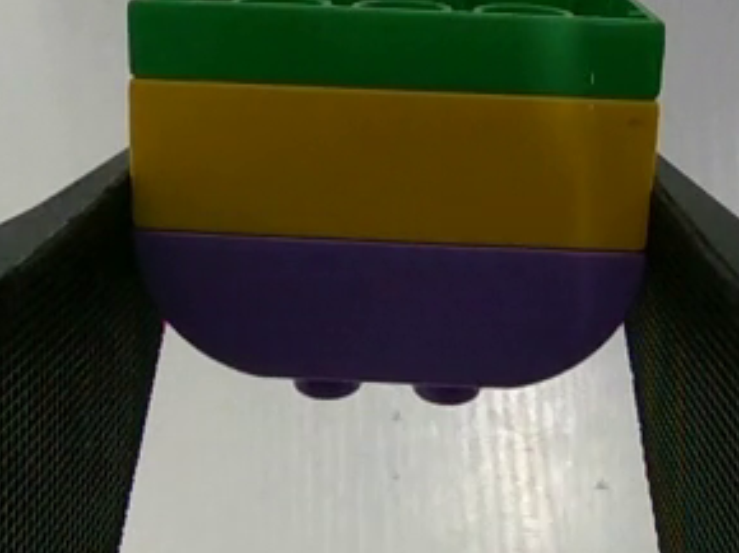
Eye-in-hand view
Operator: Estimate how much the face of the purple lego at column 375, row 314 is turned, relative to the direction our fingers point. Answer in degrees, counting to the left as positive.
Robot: 1
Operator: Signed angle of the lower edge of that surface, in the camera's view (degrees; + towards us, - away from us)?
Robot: -29
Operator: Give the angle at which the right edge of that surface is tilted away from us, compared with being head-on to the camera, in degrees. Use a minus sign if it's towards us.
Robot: -5
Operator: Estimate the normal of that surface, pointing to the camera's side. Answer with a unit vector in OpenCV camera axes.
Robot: (-0.08, 0.45, -0.89)
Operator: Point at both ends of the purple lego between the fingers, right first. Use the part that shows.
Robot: column 643, row 325 and column 128, row 303
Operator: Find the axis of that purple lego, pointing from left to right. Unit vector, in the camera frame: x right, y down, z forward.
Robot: (1.00, 0.05, -0.07)
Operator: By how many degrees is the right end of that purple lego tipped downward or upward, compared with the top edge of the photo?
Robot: 2° down
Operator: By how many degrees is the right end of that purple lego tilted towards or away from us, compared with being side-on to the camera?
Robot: 3° towards
